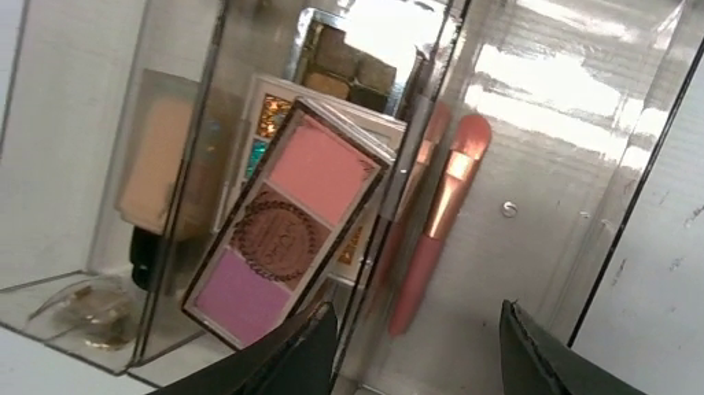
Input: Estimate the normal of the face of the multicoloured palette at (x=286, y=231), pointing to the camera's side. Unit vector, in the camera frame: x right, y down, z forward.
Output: x=-0.33, y=0.07, z=-0.94
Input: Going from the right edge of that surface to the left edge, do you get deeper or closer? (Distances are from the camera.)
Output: Deeper
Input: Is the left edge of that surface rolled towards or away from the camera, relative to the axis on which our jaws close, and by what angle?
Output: 10 degrees away
